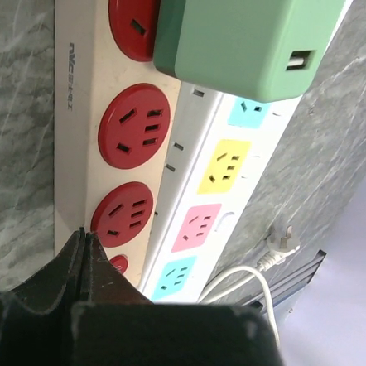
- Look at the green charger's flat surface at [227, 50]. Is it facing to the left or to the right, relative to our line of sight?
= left
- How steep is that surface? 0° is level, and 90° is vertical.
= 89°
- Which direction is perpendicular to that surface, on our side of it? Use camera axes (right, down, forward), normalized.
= x=-0.69, y=0.25, z=-0.68
